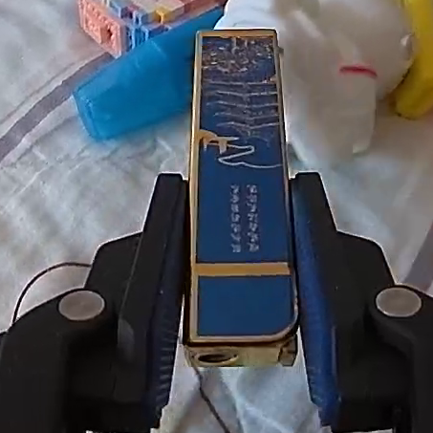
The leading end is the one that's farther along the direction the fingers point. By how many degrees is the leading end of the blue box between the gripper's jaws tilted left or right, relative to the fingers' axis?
0 degrees
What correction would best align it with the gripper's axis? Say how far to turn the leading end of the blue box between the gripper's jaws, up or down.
Turn it 26 degrees down
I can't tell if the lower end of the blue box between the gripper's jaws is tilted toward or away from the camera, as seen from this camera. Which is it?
Toward
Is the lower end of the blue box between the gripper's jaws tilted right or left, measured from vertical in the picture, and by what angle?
1 degree right
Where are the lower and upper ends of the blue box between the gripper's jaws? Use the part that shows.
<242, 365> and <237, 30>
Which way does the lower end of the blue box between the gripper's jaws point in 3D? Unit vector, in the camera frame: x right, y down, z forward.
x=-0.01, y=0.85, z=-0.53
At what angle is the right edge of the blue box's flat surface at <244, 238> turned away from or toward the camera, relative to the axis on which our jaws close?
2 degrees toward
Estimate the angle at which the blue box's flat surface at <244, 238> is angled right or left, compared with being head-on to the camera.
1 degree left
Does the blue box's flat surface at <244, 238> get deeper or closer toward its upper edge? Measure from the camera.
Deeper
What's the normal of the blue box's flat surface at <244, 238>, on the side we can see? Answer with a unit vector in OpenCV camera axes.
x=-0.05, y=-0.54, z=-0.84
